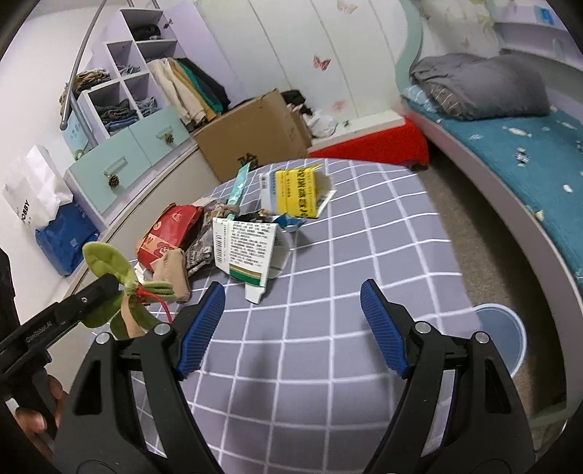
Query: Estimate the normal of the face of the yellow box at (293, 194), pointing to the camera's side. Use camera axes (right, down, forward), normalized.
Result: (-0.68, 0.22, -0.70)
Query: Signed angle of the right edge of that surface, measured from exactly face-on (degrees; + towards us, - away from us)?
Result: 42
